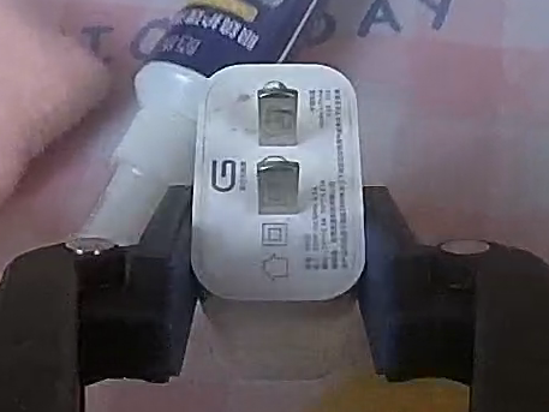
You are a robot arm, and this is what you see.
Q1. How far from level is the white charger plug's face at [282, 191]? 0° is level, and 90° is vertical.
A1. 6 degrees

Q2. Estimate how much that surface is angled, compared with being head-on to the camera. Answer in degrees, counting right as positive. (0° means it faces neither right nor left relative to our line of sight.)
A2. 1

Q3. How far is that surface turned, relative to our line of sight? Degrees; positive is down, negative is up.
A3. -25

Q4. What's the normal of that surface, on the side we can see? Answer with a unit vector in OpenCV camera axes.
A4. x=0.00, y=-0.41, z=-0.91

